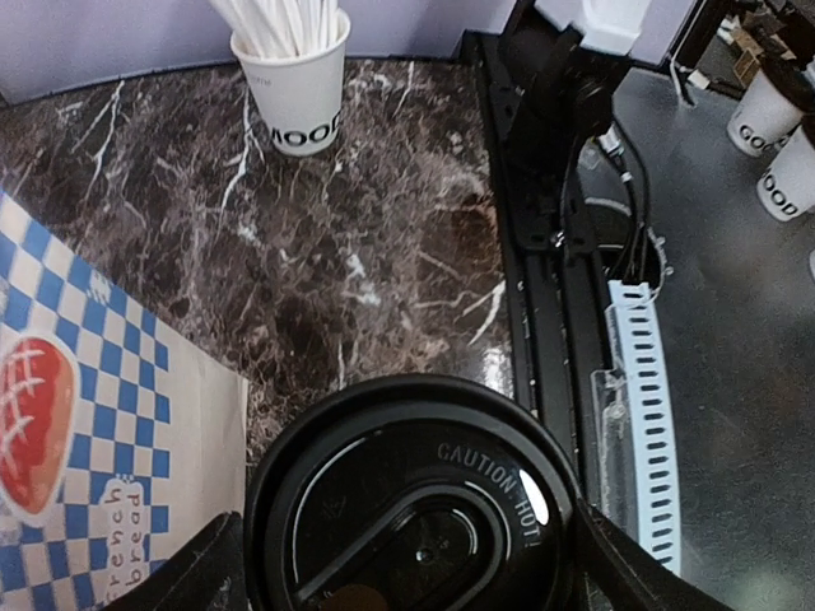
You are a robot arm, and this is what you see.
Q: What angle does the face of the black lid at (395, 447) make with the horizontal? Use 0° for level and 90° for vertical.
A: 4°.
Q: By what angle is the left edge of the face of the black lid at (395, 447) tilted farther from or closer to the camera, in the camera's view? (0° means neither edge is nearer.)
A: 1° farther from the camera.
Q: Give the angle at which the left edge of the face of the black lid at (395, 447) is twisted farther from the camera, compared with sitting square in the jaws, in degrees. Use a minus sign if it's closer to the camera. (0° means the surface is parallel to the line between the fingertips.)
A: 0
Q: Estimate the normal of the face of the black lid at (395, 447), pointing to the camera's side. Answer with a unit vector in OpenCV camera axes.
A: (0.01, -0.44, -0.90)
